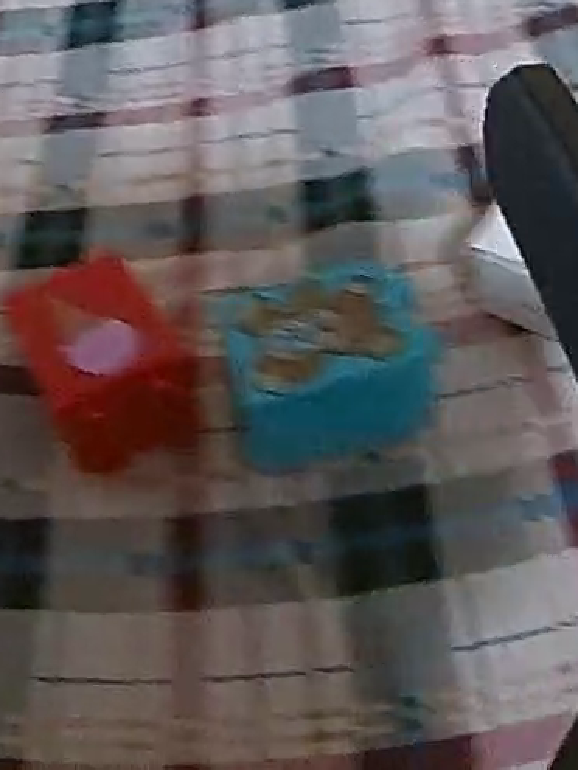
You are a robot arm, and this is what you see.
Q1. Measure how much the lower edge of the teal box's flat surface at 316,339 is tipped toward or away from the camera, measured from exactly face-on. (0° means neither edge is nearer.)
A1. 35° toward

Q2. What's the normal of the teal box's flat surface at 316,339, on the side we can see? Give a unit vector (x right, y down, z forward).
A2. [-0.07, -0.53, -0.84]

